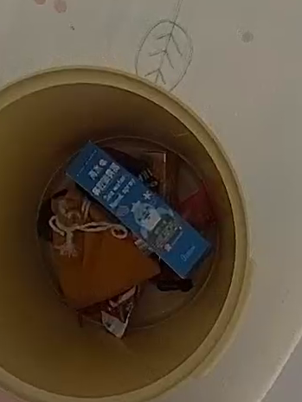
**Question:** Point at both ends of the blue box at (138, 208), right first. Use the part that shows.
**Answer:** (198, 263) and (76, 155)

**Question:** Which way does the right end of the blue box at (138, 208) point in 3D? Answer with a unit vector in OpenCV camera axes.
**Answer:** x=0.75, y=0.62, z=-0.22

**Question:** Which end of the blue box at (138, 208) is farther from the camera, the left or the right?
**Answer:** the left end

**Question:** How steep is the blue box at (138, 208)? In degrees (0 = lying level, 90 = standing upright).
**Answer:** 7°

